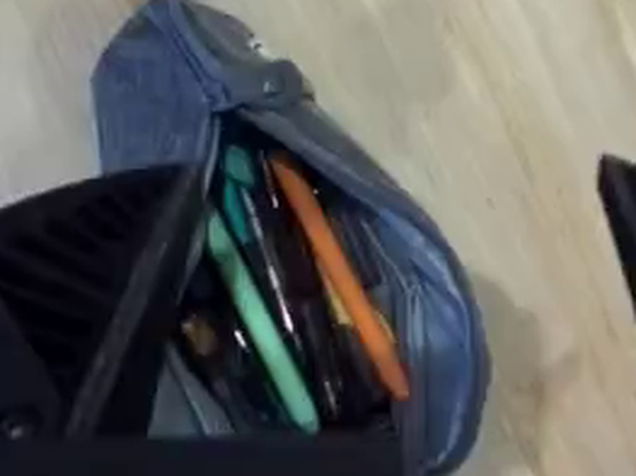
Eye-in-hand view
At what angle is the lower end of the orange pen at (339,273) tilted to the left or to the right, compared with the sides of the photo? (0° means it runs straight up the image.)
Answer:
28 degrees right
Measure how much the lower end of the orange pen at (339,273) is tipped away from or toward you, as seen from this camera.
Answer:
5 degrees away
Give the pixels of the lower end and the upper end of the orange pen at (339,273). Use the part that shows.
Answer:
(406,399) and (276,153)
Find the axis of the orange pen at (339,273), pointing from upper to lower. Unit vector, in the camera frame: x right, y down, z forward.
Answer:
(0.47, 0.88, 0.04)
